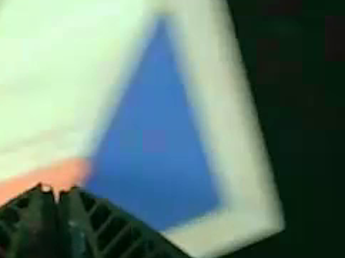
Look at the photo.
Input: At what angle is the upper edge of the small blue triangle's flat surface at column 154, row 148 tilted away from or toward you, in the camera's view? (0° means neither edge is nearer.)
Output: 16° toward me.
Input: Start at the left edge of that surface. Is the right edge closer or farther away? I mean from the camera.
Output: Farther away.
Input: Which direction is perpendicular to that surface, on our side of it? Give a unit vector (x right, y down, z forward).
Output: [0.25, 0.24, -0.94]
